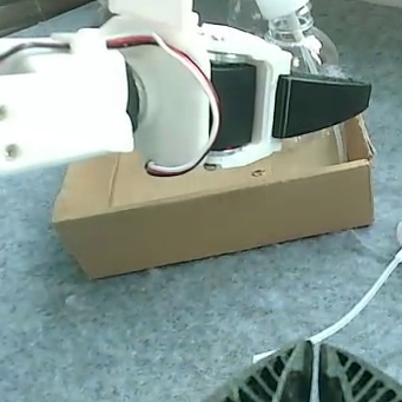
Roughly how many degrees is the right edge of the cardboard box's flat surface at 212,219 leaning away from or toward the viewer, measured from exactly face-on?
2 deg away

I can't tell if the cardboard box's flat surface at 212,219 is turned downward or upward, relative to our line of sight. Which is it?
down

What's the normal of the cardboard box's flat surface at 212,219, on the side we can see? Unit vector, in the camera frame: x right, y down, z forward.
(0.00, 0.65, -0.76)

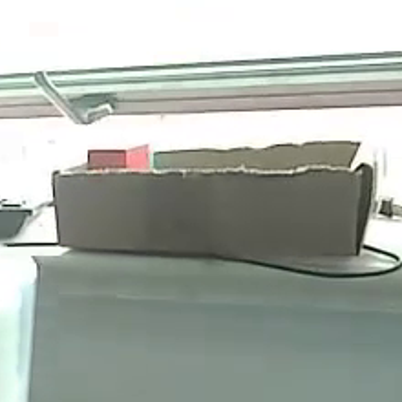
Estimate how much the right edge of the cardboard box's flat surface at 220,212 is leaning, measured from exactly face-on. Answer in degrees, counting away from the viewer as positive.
-15

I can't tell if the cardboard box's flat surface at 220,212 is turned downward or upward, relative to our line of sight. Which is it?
down

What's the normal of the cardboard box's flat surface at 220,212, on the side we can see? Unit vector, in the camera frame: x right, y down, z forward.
(-0.26, 0.29, -0.92)

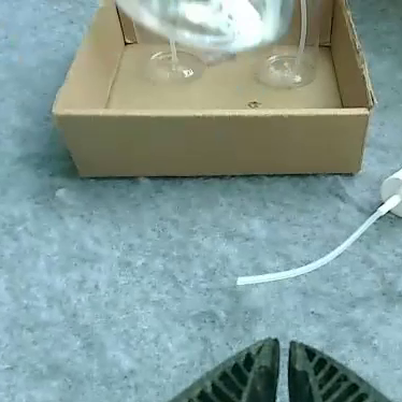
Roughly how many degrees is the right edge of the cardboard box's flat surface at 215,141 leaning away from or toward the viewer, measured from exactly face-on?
4 deg toward

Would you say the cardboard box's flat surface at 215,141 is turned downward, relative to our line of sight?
yep

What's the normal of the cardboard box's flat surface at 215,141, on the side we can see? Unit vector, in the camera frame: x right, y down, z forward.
(-0.06, 0.74, -0.67)

